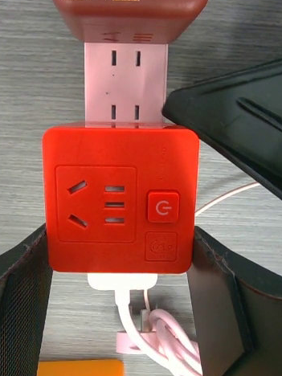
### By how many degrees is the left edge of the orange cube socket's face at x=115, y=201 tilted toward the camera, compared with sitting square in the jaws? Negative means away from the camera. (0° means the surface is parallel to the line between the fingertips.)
-1

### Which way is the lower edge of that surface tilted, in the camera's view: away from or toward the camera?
Away from the camera.

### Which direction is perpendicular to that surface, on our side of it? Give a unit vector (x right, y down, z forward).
(0.03, 0.27, -0.96)

